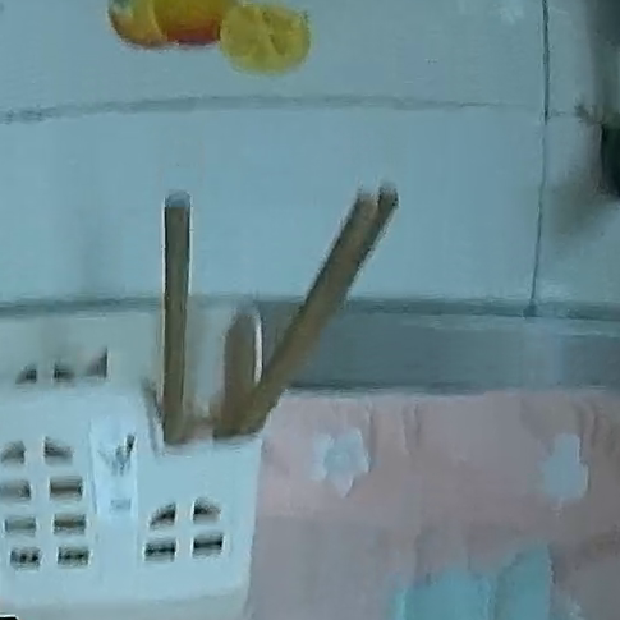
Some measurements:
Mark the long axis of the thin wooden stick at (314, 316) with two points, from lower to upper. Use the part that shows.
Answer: (233, 445) and (388, 185)
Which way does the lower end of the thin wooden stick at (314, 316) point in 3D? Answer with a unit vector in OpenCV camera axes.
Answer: [-0.40, 0.66, 0.64]
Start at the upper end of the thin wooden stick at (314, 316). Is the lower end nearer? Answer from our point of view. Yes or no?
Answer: No.
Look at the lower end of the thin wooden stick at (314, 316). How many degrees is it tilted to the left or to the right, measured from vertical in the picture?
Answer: 31 degrees left.
